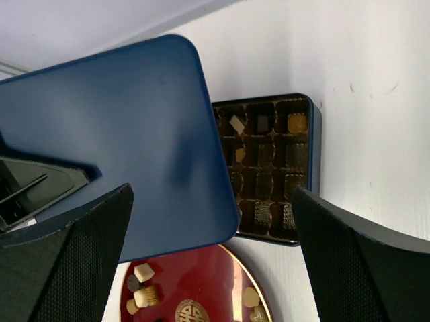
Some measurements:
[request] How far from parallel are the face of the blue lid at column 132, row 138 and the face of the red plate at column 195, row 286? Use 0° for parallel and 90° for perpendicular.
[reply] 33°
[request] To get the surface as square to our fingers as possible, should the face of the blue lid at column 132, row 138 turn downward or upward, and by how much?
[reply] Turn it down by 41°
